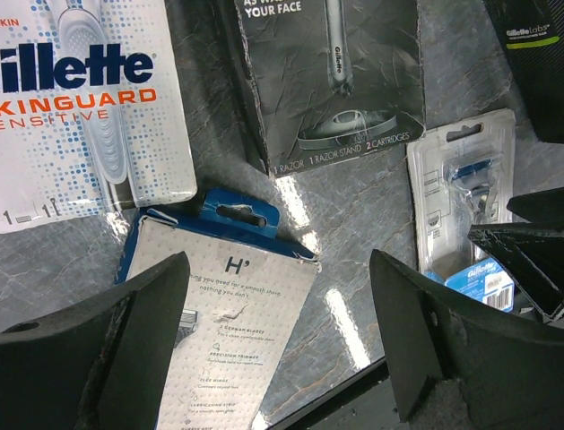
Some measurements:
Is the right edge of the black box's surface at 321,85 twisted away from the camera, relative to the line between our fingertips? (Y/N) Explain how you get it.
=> Normal (right, down, forward): [0.32, 0.26, -0.91]
Line between the fingertips: [1.00, -0.01, 0.00]
Result: Y
